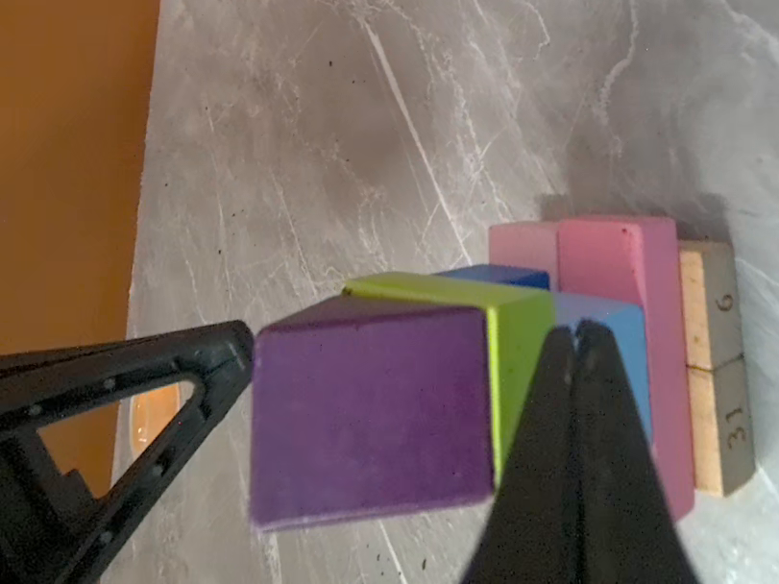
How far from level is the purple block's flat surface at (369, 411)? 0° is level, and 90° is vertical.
48 degrees

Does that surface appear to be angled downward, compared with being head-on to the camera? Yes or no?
Yes

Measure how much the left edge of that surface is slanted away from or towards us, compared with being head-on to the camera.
Away by 13 degrees

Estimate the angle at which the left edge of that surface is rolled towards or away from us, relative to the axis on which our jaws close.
Towards by 3 degrees

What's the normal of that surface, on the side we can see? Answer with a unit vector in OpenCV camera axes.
x=-0.21, y=0.17, z=-0.96

